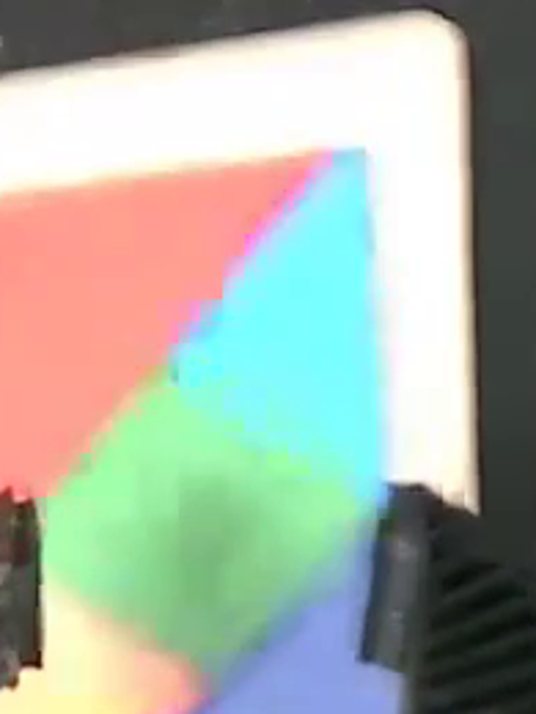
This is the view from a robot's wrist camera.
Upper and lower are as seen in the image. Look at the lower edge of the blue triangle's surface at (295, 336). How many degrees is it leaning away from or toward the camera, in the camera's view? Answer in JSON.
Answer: {"direction": "away", "degrees": 25}
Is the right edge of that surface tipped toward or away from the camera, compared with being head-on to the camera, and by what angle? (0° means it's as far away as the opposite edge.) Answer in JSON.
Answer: {"direction": "away", "degrees": 10}
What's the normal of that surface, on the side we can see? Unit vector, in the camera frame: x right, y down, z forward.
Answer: (0.13, 0.44, -0.89)
